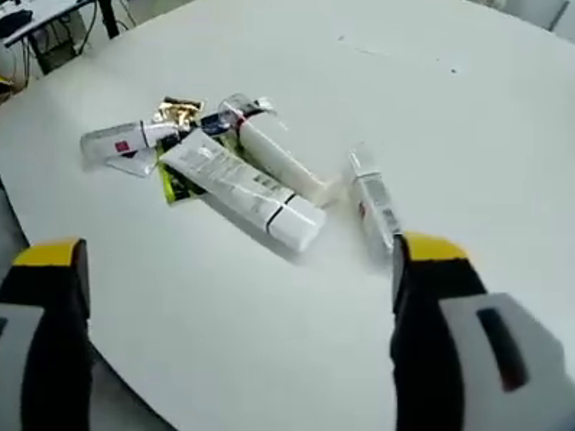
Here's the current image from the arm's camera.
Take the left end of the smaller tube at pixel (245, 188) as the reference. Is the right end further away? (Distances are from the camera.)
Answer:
No.
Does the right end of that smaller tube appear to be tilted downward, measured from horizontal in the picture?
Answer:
Yes.
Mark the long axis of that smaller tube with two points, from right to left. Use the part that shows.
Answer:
(315, 237) and (177, 136)
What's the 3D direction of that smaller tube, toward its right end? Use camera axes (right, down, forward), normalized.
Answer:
(0.75, 0.53, -0.40)
